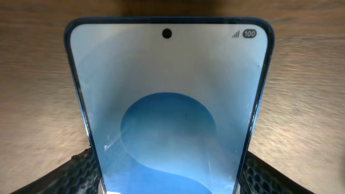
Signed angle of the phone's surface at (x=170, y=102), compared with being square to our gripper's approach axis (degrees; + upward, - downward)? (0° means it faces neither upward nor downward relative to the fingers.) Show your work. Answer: Normal (right, down, forward): (-0.04, 0.45, -0.89)
Fingers: (0.01, -0.44, 0.90)
Result: -1
